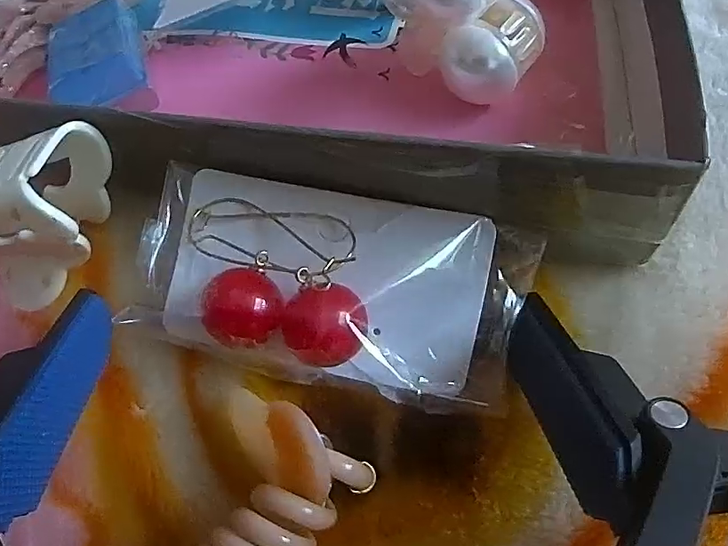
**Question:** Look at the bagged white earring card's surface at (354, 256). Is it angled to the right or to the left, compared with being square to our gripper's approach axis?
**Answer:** To the left.

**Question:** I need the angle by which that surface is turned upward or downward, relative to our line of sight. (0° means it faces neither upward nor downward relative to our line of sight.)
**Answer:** Upward by 9°.

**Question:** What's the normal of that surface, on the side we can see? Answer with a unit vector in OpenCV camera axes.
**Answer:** [-0.09, -0.12, -0.99]

